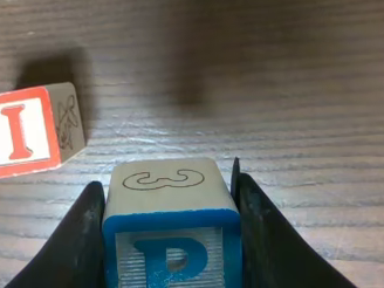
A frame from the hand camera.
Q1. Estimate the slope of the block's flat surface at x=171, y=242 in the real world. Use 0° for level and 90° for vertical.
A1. 9 degrees

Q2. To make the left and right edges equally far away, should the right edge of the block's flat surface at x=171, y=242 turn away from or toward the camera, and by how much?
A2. Turn it 4 degrees toward the camera

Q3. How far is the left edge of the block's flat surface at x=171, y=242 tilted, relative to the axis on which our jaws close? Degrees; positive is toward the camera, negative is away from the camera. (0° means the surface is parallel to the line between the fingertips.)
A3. 2

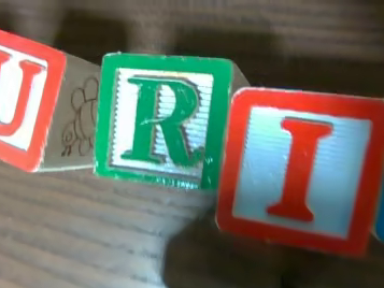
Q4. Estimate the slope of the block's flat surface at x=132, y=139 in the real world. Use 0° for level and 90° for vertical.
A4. 1 degree

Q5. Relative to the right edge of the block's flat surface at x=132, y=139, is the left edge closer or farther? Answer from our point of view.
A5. Farther

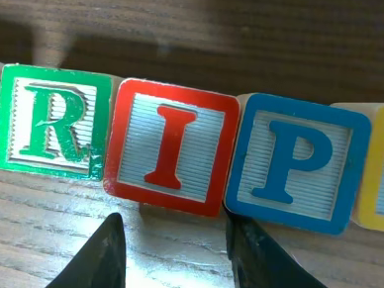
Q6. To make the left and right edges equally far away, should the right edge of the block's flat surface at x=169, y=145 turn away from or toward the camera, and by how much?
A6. Turn it 7 degrees away from the camera

